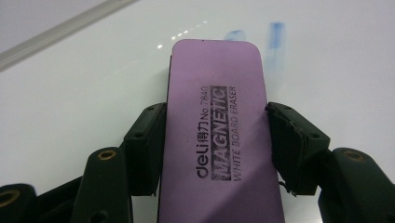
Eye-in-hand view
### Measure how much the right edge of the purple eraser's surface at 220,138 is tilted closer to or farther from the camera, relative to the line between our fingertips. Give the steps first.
Normal (right, down, forward): (0.04, -0.41, -0.91)
Line between the fingertips: (1.00, 0.00, 0.00)
Result: 2 degrees farther from the camera

